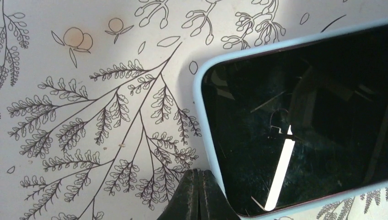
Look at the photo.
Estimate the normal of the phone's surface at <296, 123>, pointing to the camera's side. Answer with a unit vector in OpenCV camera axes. (0.03, 0.04, -1.00)
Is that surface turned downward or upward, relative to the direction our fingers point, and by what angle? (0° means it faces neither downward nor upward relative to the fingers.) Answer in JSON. {"direction": "up", "degrees": 23}
